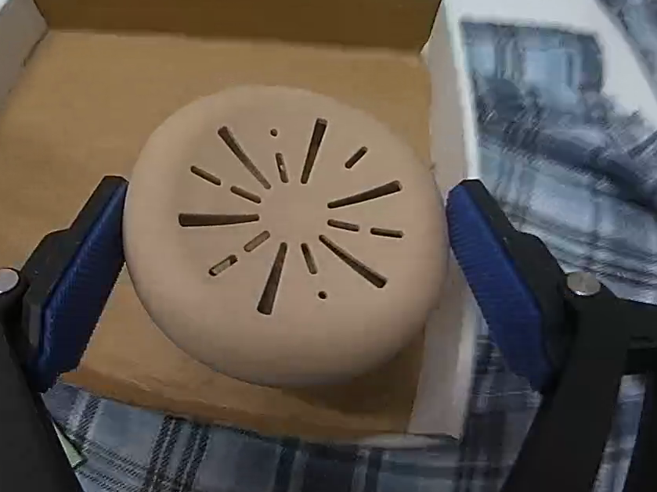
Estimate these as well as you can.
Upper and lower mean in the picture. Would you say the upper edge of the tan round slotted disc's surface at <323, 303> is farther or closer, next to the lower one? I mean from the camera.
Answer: Farther.
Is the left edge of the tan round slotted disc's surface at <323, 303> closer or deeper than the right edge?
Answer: Closer.
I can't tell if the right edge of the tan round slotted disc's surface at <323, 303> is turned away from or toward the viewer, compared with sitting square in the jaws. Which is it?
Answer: Away from the viewer.
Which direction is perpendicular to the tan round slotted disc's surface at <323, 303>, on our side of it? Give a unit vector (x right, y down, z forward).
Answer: x=0.22, y=-0.36, z=-0.91
